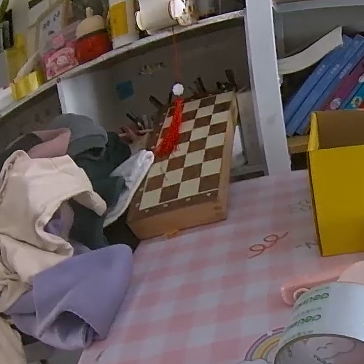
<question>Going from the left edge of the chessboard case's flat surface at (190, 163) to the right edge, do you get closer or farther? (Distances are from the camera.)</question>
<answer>Closer.</answer>
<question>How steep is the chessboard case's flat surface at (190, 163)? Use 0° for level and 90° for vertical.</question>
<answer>25°.</answer>
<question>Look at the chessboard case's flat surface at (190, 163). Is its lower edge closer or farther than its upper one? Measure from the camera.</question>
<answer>Closer.</answer>
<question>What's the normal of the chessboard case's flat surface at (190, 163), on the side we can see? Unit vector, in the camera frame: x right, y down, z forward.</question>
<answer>x=-0.37, y=-0.68, z=-0.63</answer>
